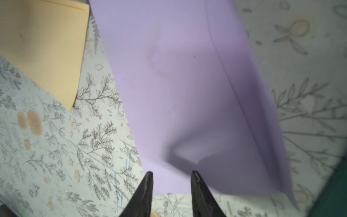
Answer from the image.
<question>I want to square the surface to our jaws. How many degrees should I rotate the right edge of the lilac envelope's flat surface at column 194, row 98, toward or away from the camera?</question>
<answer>Turn it 21 degrees away from the camera</answer>
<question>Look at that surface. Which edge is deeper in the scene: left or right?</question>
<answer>Left</answer>
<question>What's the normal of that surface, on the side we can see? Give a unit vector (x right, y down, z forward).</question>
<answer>(-0.35, 0.16, -0.92)</answer>
